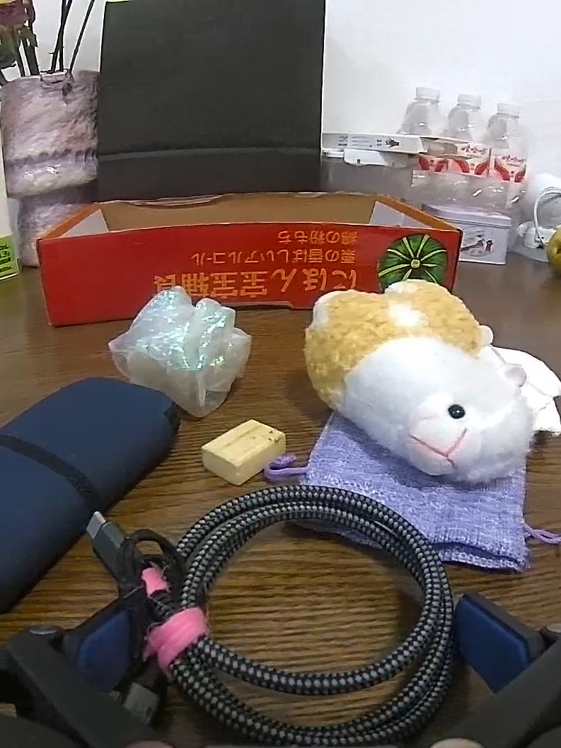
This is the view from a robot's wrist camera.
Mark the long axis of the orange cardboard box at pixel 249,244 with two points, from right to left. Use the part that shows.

460,243 and 40,271

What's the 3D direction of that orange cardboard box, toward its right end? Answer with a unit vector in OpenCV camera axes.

[0.98, -0.09, 0.16]

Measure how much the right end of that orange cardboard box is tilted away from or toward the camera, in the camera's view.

away by 8 deg

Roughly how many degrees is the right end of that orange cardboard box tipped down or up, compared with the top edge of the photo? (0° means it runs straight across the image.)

up by 4 deg

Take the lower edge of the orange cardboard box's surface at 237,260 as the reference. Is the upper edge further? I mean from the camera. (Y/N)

N

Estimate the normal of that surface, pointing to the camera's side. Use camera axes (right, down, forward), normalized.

[0.12, 0.48, -0.87]

